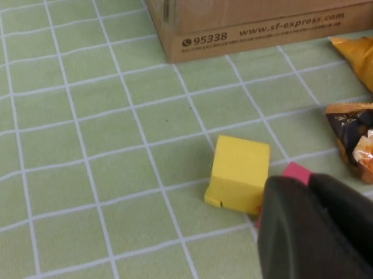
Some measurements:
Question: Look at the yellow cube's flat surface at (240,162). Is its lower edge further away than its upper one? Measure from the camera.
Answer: No.

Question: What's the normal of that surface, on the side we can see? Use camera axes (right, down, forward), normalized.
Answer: (0.07, -0.58, -0.81)

